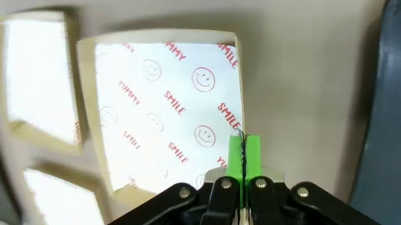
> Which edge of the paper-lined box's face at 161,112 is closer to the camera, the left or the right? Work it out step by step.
Normal (right, down, forward): [-0.45, 0.36, -0.82]
Result: Right
